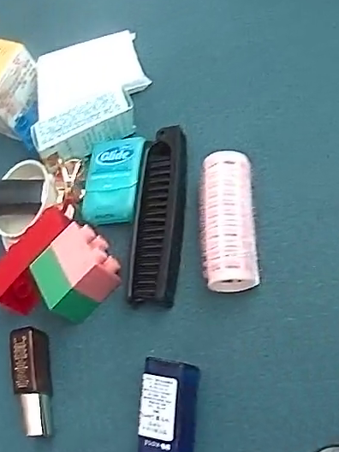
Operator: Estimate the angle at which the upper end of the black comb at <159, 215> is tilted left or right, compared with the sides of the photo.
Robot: 5° right
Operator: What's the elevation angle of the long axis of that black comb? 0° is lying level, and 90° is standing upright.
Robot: 1°
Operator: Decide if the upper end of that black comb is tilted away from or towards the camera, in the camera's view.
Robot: away
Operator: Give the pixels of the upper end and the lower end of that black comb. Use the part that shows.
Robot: <171, 125> and <154, 307>
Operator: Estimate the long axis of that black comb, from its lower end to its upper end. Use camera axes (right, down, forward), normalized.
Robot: (0.08, -0.93, 0.36)
